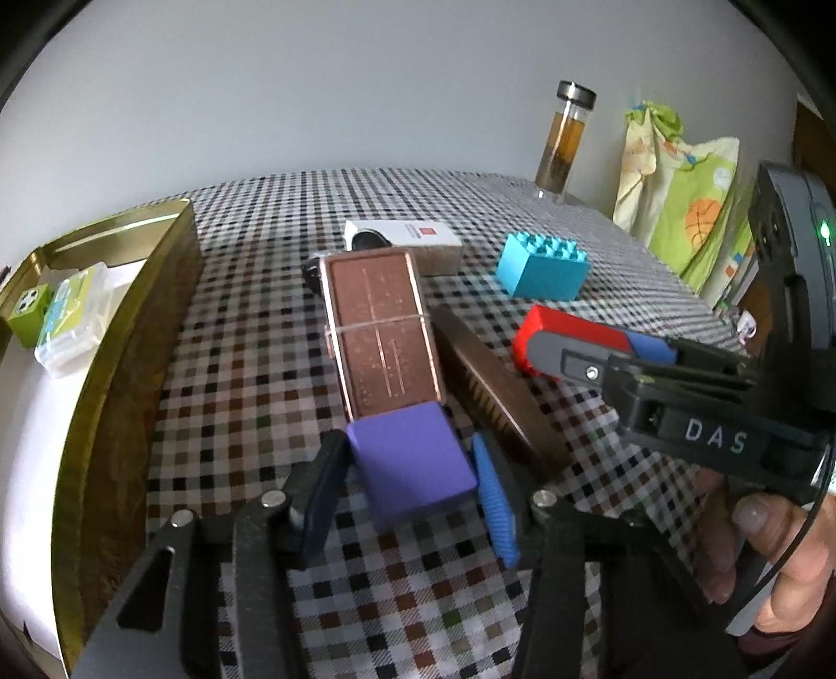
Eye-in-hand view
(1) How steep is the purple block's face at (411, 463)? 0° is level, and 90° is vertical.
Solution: 4°
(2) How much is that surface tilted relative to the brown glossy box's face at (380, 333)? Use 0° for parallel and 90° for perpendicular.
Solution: 36°
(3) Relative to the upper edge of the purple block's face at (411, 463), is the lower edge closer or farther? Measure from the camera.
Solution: Closer
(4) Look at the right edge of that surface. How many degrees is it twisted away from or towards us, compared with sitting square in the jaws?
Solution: Away from us by 3°
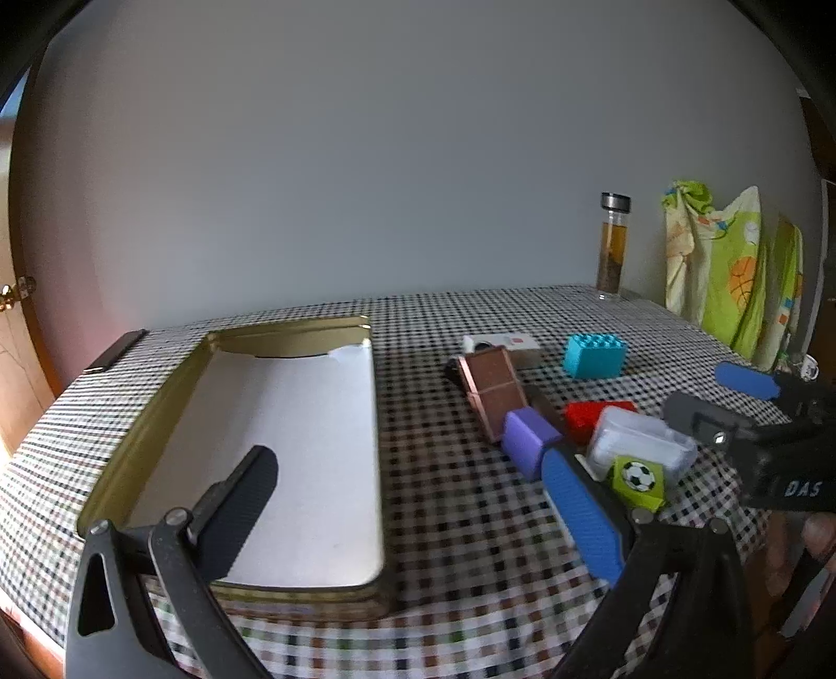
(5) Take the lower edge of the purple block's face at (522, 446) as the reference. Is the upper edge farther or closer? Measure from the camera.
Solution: Closer
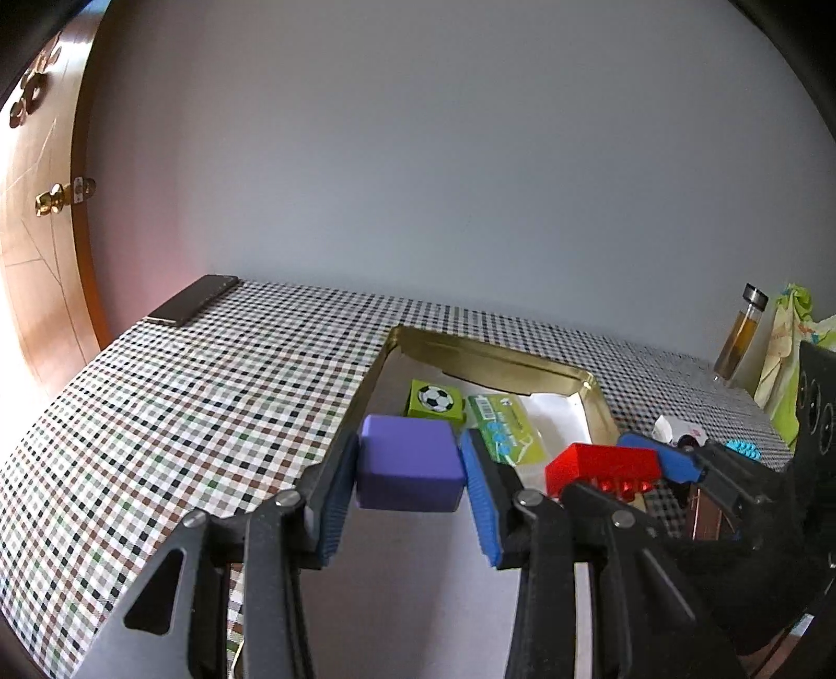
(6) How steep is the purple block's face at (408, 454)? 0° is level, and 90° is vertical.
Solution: 8°
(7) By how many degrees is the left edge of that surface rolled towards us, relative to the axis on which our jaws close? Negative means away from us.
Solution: 1
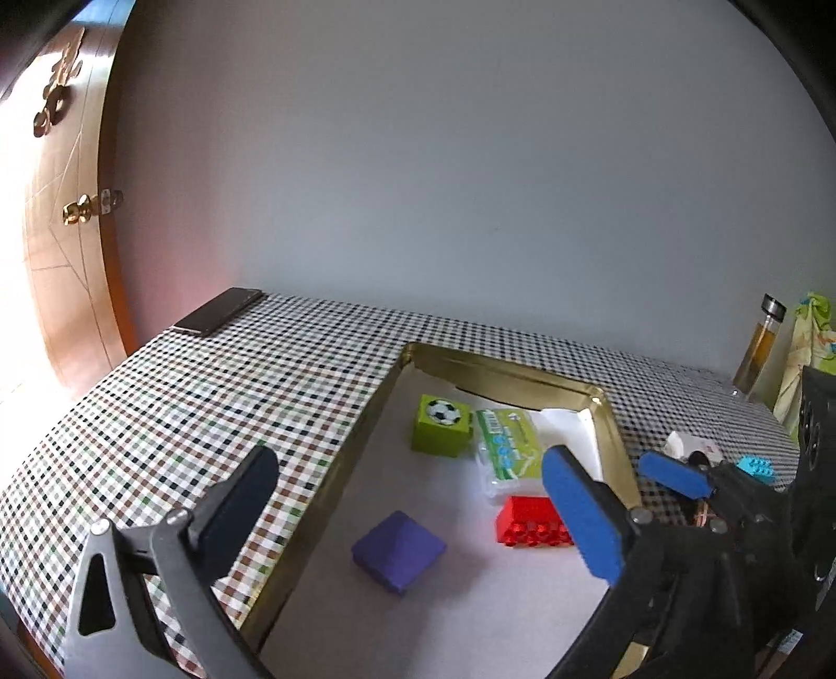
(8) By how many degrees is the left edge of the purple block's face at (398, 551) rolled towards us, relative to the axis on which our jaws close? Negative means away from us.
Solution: 5
